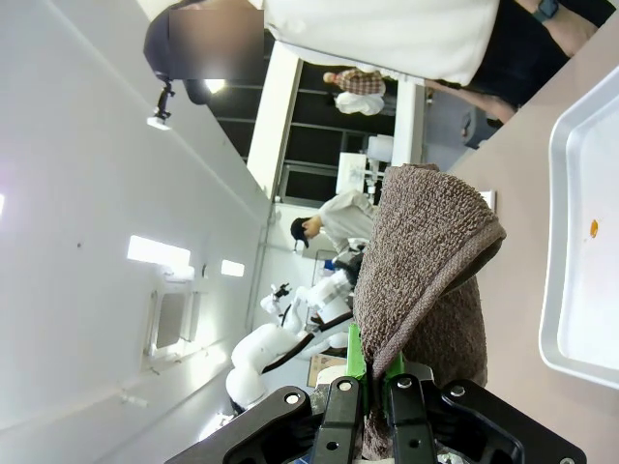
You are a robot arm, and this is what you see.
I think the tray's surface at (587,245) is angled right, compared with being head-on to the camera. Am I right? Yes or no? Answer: No.
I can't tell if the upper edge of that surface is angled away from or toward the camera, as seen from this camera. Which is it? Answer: Away.
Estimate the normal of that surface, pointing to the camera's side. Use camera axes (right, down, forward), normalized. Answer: x=-0.99, y=-0.15, z=0.06
